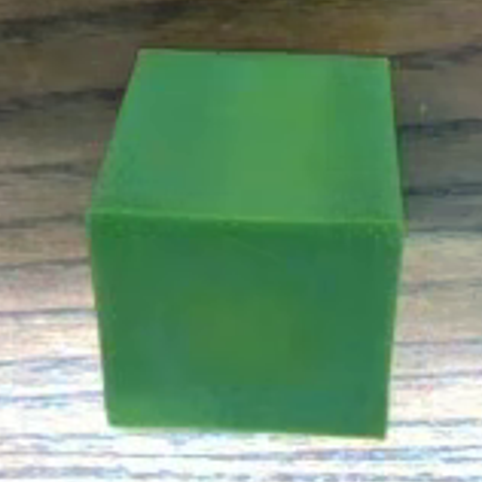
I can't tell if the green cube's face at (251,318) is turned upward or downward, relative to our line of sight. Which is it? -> down
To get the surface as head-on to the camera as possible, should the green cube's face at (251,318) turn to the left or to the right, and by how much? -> turn it right by 4°
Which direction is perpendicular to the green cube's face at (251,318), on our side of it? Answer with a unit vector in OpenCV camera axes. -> x=-0.06, y=0.61, z=-0.79
